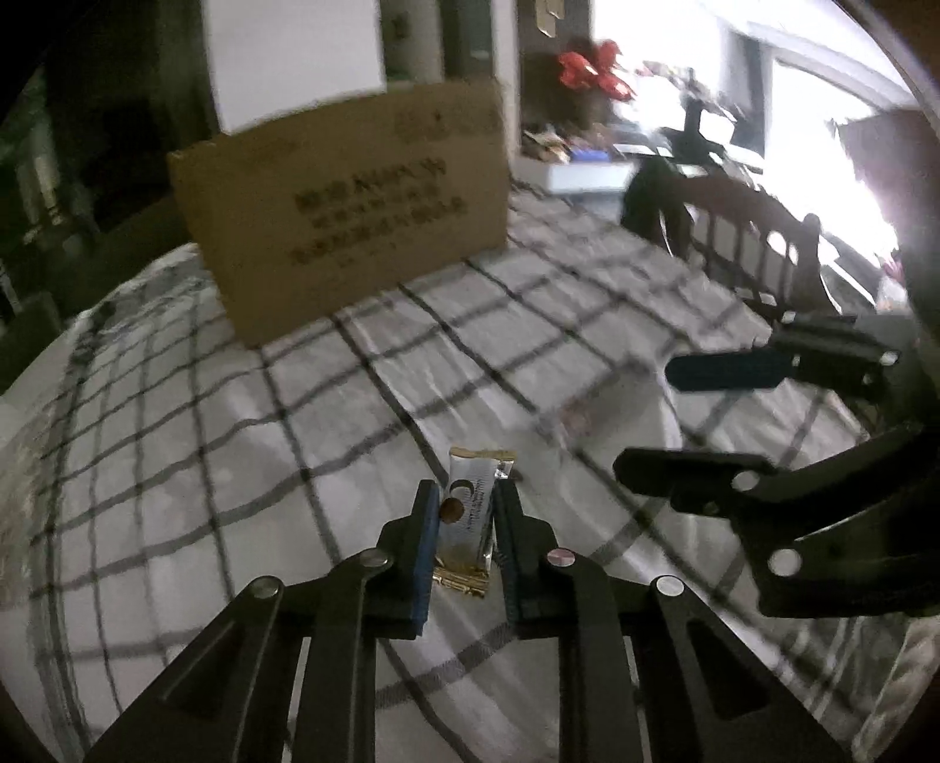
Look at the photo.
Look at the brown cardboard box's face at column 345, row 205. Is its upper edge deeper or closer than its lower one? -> closer
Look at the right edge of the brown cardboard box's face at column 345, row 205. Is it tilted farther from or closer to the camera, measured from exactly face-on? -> farther
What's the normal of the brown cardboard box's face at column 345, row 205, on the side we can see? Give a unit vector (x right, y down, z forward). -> x=0.55, y=0.62, z=-0.56
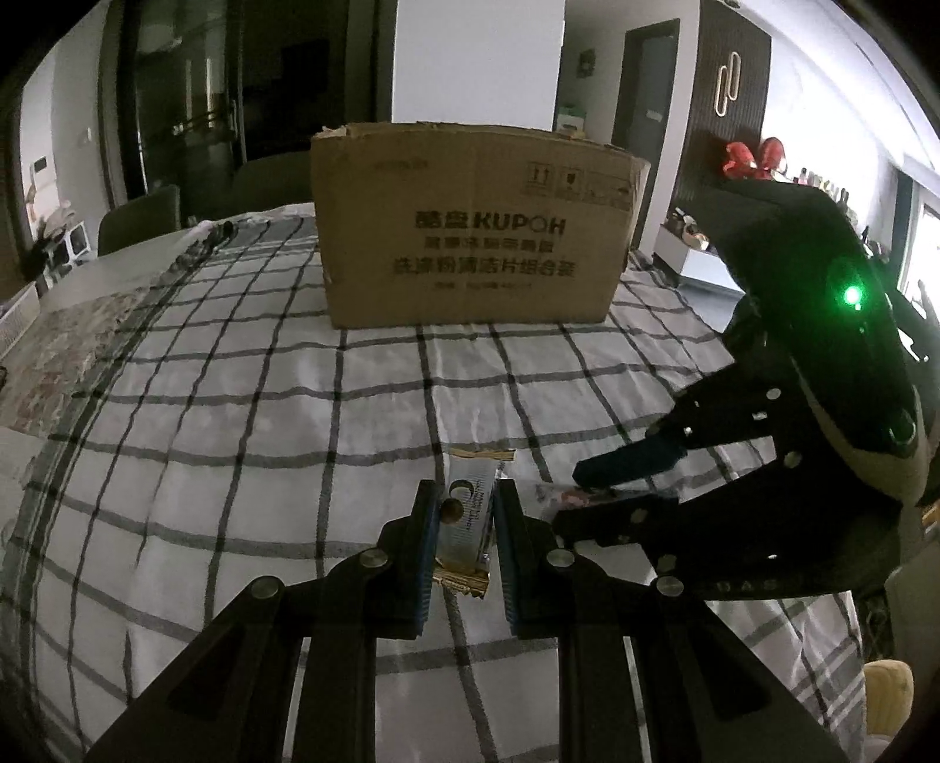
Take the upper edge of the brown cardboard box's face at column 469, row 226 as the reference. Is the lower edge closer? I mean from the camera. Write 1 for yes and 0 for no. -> 0
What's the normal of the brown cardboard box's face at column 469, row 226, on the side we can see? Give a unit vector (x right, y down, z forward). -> x=0.14, y=0.70, z=-0.70
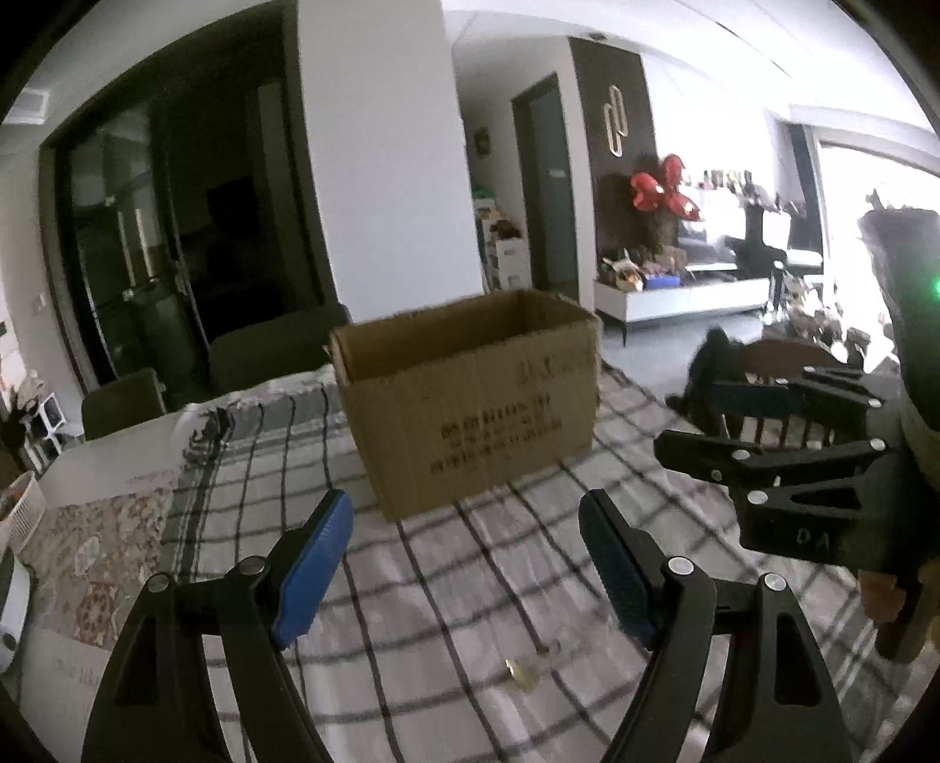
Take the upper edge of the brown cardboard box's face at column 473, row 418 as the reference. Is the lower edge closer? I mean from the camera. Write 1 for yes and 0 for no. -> 0
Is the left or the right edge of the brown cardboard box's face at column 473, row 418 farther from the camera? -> right
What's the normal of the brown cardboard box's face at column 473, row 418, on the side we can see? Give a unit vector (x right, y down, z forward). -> x=0.37, y=0.43, z=-0.82
